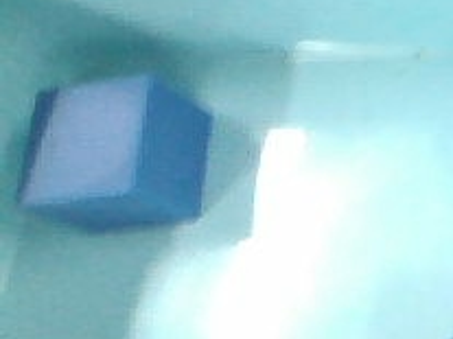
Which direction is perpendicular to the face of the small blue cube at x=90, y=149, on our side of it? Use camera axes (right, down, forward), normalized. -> [-0.45, -0.33, -0.83]
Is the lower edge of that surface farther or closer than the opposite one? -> closer
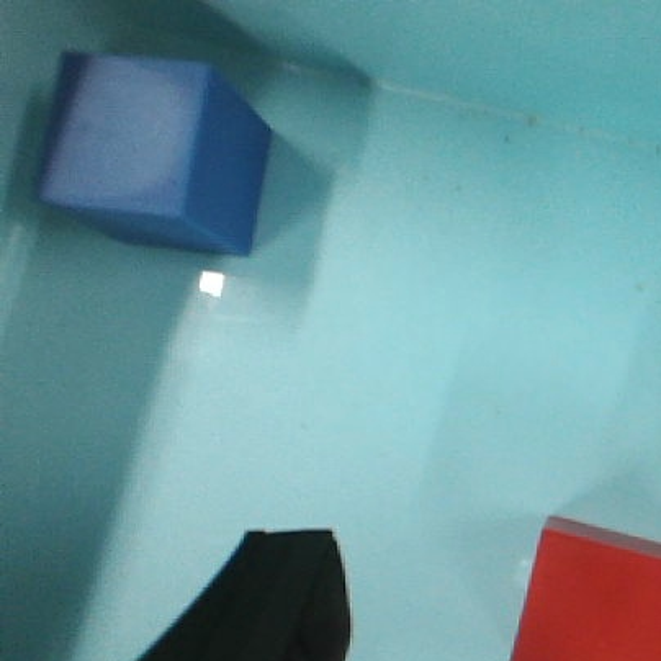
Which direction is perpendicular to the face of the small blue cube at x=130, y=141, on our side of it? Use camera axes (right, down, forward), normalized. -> [-0.29, -0.19, -0.94]
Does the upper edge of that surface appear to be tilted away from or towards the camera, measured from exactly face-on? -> away
